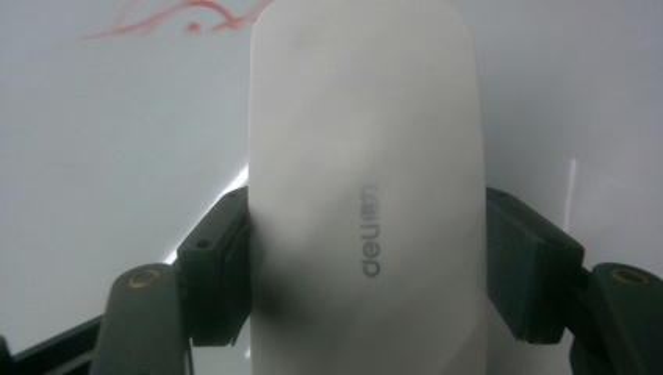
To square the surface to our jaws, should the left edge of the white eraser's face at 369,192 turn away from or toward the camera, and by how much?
turn it 1 deg away from the camera
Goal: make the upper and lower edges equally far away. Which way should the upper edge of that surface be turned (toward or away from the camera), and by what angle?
turn it 3 deg toward the camera
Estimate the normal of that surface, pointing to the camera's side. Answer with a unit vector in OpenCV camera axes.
(0.02, -0.07, -1.00)
